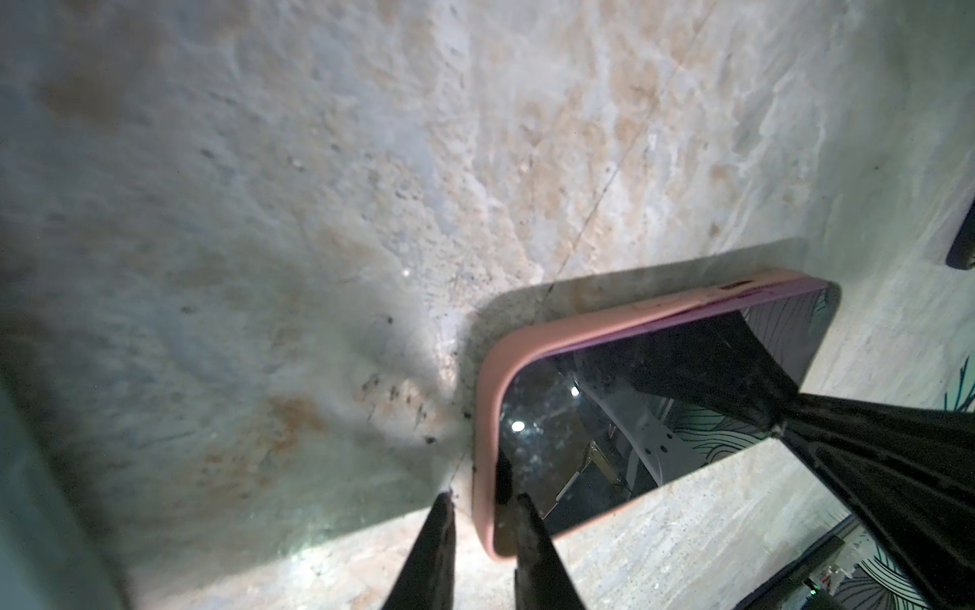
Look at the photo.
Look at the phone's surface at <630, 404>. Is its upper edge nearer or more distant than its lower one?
Nearer.
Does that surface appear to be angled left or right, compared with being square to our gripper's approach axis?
Right.
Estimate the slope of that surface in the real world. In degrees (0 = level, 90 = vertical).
2 deg.
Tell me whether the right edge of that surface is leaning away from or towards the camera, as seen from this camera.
Away.
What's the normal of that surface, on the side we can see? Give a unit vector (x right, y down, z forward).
(0.41, 0.34, -0.85)
